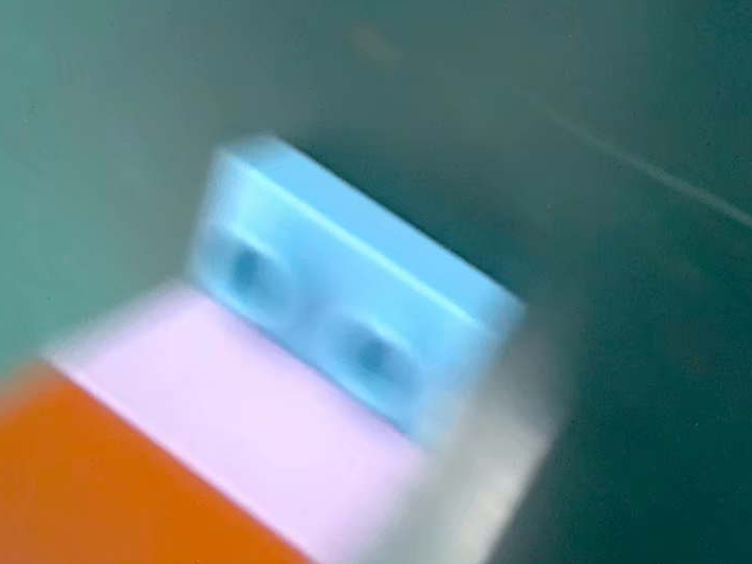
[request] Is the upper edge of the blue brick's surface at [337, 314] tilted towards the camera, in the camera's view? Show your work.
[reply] Normal (right, down, forward): x=-0.38, y=0.25, z=-0.89
Result: yes
